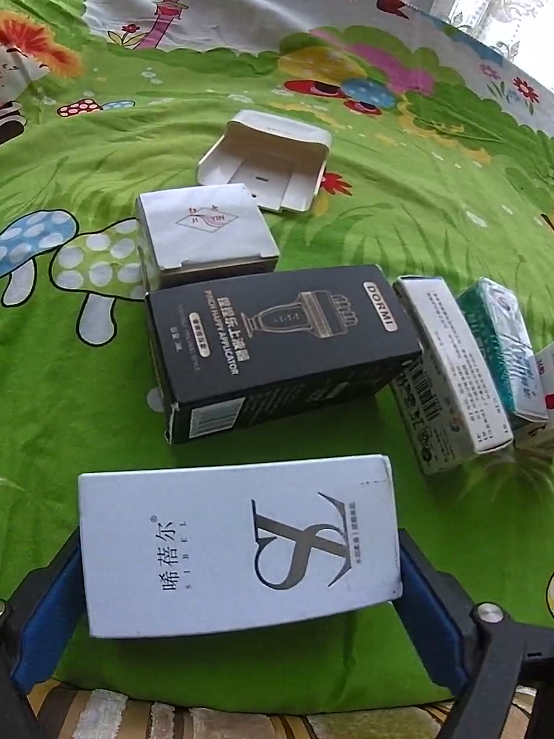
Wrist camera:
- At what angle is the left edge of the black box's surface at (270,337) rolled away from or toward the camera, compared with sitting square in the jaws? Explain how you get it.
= Normal (right, down, forward): (0.24, -0.41, -0.88)
Line between the fingertips: (0.99, 0.02, 0.11)
Result: 8 degrees toward
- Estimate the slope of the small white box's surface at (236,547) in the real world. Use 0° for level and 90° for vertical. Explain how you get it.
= Normal (right, down, forward): (0.23, -0.41, -0.88)
Up: (0.23, -0.45, -0.86)
Result: 2 degrees
